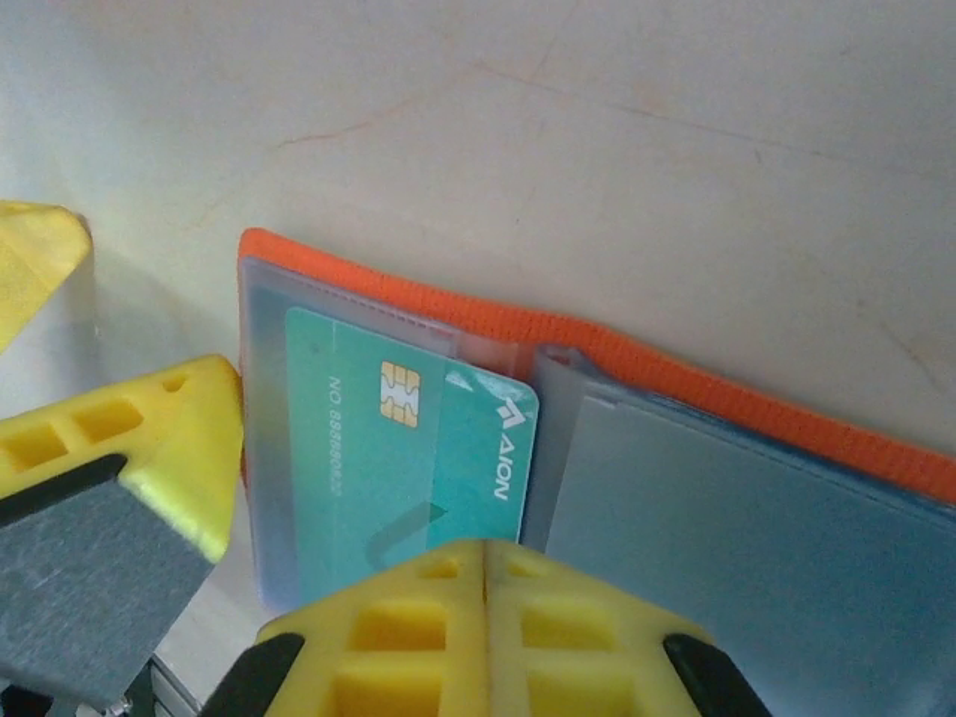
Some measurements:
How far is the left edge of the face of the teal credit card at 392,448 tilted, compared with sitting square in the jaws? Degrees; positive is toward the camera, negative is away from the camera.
-29

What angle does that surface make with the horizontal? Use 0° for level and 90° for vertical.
5°

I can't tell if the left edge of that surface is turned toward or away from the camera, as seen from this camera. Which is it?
Away

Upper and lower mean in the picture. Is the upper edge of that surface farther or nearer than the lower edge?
Nearer

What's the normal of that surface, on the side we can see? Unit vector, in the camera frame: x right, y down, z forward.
(-0.50, 0.32, -0.81)

